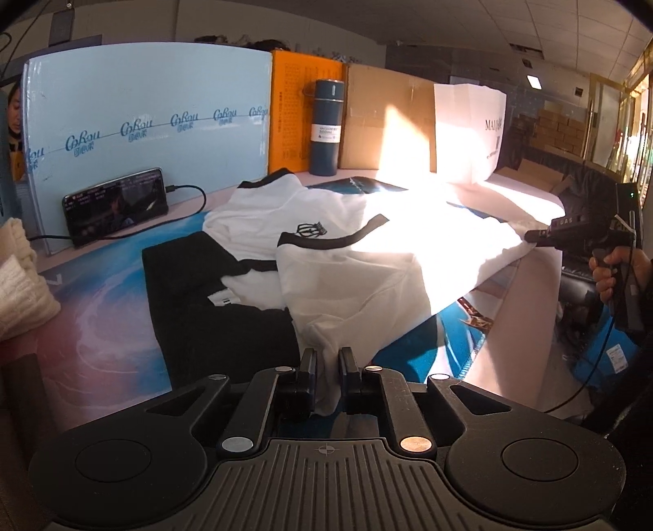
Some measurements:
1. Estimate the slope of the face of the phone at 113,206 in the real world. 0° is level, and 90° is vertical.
80°
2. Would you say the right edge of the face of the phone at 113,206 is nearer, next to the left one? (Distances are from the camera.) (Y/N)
N
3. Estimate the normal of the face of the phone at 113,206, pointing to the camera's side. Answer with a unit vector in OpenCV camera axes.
(0.79, 0.18, -0.59)
